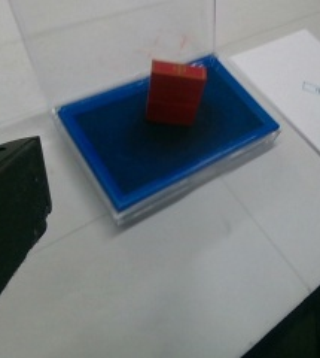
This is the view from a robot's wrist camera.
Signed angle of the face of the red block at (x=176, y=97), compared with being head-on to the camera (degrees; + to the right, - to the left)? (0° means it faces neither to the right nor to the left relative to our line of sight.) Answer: 4
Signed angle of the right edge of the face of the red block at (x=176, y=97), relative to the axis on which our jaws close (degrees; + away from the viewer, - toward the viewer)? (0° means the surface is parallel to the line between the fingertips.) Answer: 4
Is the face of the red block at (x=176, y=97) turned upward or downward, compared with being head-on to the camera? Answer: Down
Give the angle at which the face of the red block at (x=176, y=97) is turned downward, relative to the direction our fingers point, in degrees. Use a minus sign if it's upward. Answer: 37
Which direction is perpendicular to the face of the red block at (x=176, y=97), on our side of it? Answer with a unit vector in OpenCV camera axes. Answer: (0.02, 0.81, -0.59)
